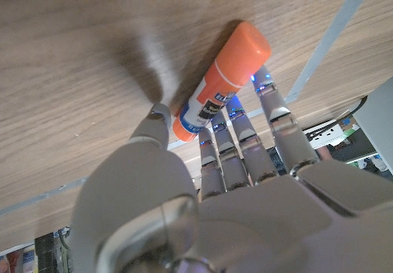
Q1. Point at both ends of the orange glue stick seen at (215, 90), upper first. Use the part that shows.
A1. (260, 32) and (178, 138)

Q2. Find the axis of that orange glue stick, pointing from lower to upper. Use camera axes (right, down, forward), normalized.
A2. (0.51, -0.52, -0.69)

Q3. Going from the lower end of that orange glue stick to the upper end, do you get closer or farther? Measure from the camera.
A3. closer

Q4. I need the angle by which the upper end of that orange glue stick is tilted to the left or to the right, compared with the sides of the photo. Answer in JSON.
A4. {"direction": "right", "degrees": 38}

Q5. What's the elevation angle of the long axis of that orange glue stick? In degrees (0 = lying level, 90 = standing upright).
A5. 2°

